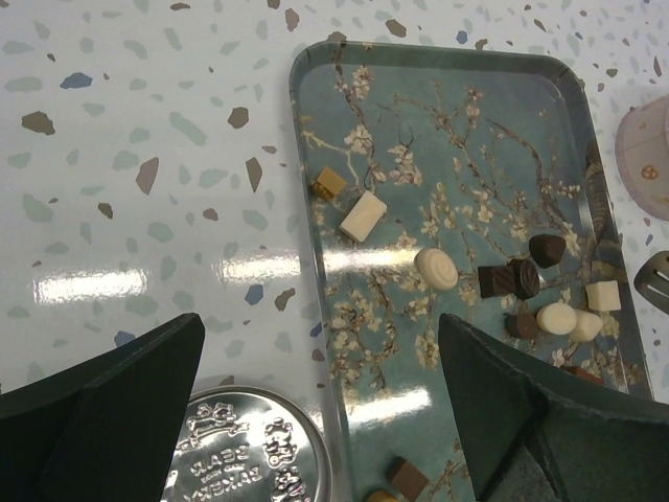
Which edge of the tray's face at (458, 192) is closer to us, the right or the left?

Left

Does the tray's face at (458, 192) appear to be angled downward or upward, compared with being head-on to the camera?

Up

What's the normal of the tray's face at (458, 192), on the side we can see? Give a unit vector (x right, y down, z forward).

x=0.29, y=-0.16, z=-0.94

